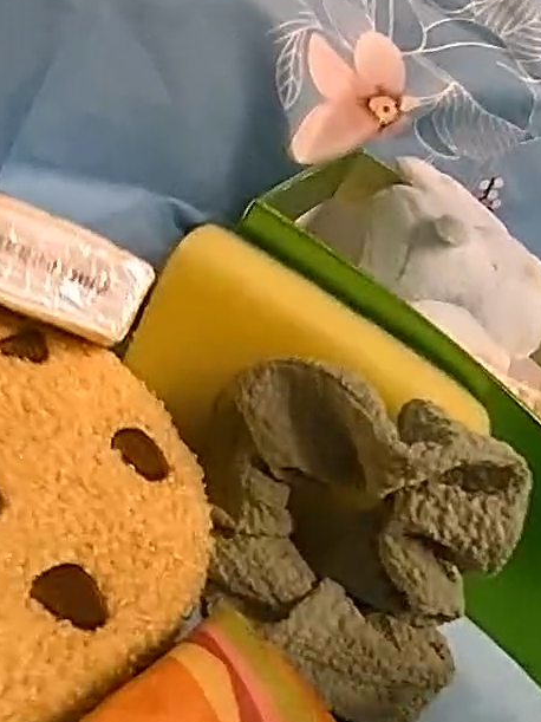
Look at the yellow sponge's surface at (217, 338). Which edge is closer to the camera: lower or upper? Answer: Upper.
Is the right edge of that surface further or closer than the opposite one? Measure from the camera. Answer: Closer.
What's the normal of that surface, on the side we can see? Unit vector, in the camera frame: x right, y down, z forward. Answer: [-0.28, 0.31, -0.91]
